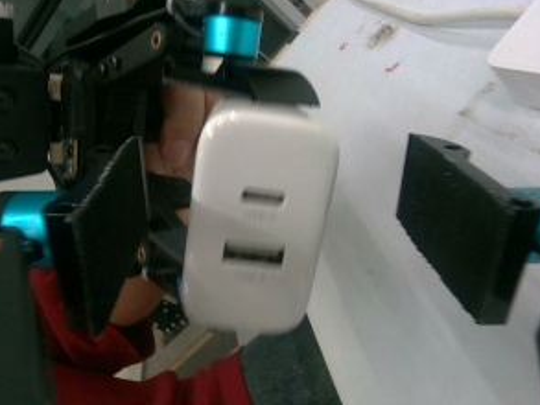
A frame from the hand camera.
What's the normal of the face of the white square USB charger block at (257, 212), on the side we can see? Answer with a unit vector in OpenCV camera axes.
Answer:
[0.06, 0.30, -0.95]
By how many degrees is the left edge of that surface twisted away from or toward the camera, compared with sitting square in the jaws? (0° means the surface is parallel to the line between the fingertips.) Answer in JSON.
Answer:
{"direction": "away", "degrees": 1}
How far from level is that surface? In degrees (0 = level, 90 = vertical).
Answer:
74 deg
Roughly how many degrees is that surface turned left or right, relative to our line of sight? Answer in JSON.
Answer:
{"direction": "right", "degrees": 2}
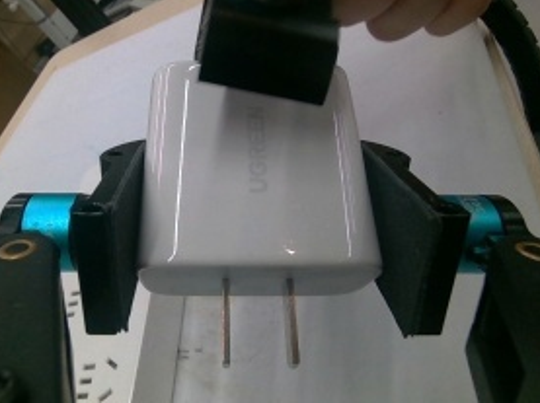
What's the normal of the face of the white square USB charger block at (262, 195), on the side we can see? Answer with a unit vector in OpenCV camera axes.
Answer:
[0.19, -0.41, -0.89]
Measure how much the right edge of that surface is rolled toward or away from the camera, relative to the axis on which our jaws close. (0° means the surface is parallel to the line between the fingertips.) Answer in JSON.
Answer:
{"direction": "away", "degrees": 4}
